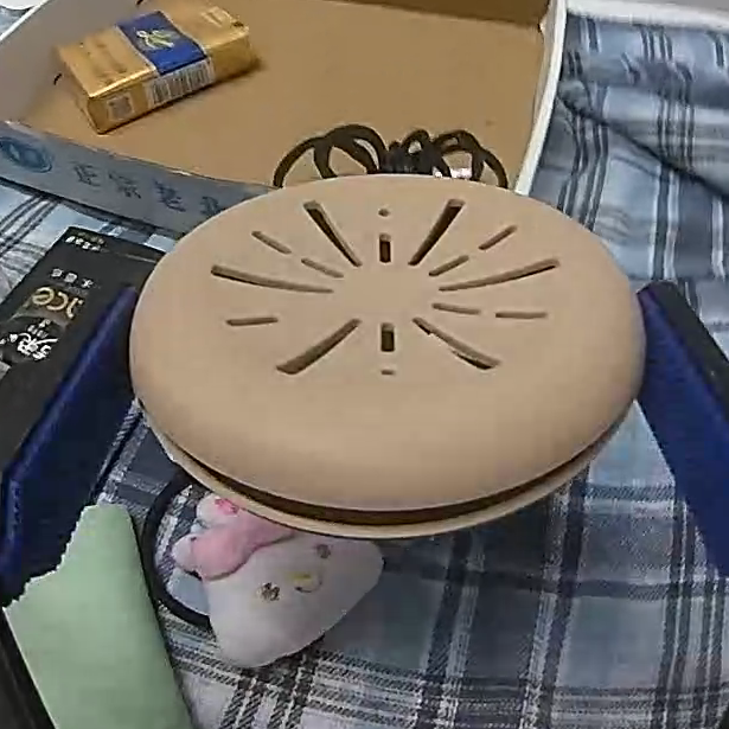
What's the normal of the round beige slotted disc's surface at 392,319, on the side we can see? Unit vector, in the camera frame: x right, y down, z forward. [-0.04, -0.76, -0.65]
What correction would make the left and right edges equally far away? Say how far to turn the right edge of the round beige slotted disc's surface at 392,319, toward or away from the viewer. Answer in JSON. {"turn": "away", "degrees": 2}
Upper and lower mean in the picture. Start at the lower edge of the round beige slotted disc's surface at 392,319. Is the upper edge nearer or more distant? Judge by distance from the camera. More distant.
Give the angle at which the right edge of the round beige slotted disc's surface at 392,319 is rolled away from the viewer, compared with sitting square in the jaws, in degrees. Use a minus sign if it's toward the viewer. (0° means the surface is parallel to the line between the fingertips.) -2
